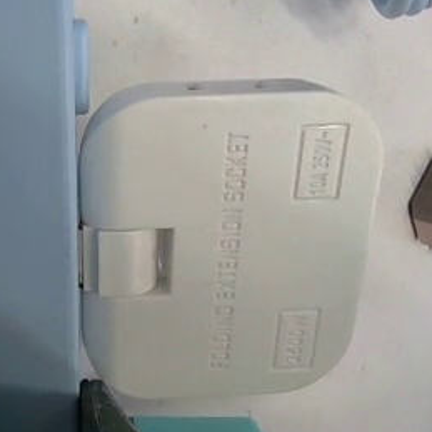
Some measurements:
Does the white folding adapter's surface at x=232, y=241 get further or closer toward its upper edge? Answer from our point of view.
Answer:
Closer.
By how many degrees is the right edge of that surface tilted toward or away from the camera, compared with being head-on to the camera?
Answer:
Away by 17°.
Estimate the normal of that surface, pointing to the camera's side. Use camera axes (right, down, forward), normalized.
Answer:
x=0.26, y=0.33, z=-0.91
